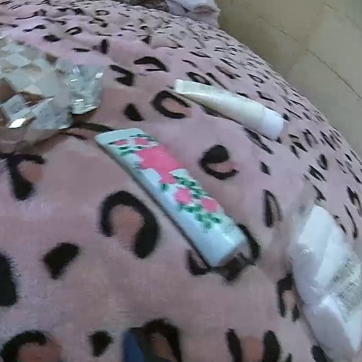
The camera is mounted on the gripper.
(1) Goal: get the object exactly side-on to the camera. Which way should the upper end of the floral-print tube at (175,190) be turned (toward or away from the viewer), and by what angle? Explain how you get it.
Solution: Ends: upper (108,125); lower (234,263)
Axis, lower to upper (right, down, forward): x=-0.64, y=-0.66, z=0.40
Result: turn it toward the viewer by 26°
